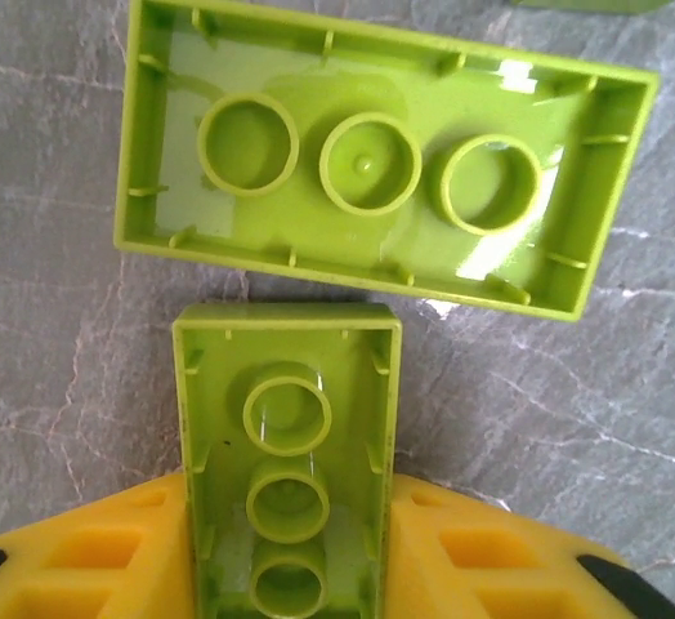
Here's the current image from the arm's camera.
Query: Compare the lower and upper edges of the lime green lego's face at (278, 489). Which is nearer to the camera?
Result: The upper edge.
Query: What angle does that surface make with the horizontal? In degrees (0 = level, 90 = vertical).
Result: 3 degrees.
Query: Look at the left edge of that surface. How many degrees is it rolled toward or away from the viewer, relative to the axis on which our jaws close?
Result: 1 degree toward the viewer.
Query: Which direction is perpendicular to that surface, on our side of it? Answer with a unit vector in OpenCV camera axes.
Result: [0.10, 0.24, -0.97]
